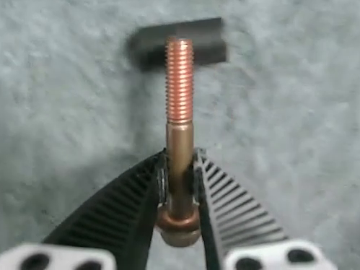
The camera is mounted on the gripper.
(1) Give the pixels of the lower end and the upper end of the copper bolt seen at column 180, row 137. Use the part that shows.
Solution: column 179, row 246 and column 181, row 37
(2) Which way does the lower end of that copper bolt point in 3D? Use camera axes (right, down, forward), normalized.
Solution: (-0.01, 0.94, 0.34)
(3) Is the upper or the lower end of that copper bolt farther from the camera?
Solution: lower
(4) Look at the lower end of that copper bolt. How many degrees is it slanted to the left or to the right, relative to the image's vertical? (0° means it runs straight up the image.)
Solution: 0°
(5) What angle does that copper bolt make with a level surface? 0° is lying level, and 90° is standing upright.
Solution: 10°
